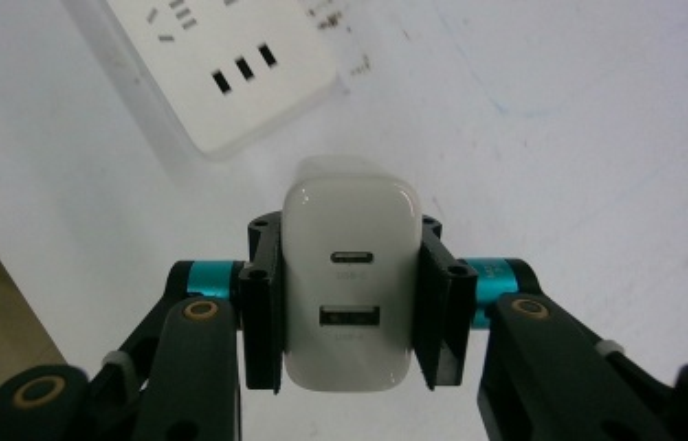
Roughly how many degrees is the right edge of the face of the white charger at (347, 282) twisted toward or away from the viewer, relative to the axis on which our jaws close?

toward the viewer by 2°

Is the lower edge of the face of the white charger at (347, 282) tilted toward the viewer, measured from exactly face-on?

no

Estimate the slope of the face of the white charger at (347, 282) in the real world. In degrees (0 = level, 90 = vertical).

13°

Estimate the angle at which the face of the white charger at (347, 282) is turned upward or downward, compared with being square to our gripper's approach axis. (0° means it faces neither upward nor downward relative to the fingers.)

upward by 5°

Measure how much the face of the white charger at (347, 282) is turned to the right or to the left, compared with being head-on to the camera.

to the right by 6°

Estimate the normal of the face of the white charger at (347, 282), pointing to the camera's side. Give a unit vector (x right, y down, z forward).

x=0.09, y=0.22, z=-0.97

